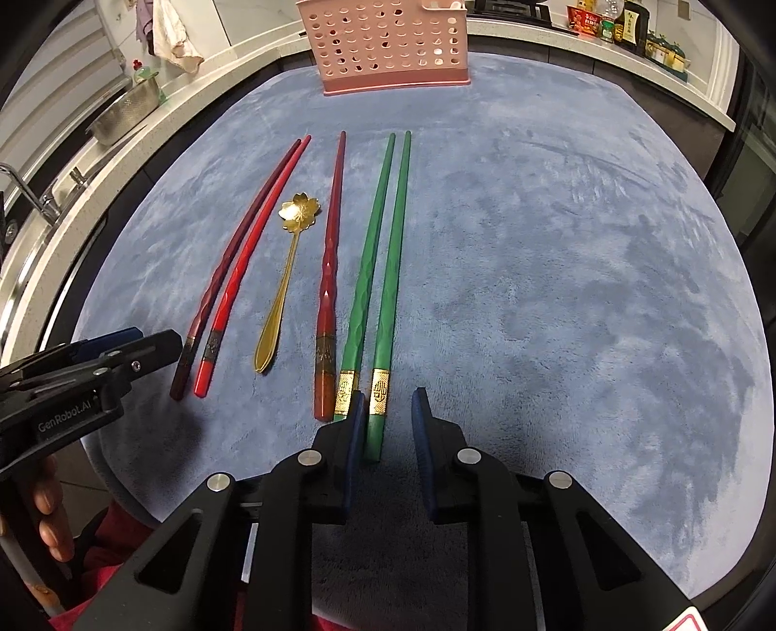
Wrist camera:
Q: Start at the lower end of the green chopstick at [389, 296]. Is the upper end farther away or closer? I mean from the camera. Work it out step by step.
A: Ends: upper [408, 131]; lower [371, 461]
Axis, lower to upper (right, down, forward): [0.10, -0.88, 0.47]
Result: farther away
